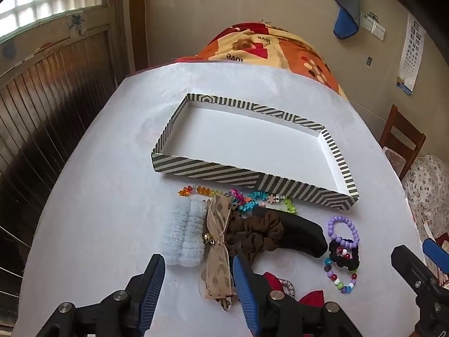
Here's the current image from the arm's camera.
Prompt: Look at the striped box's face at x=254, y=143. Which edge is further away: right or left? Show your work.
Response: Normal (right, down, forward): (0.16, -0.68, -0.71)
Result: the right edge

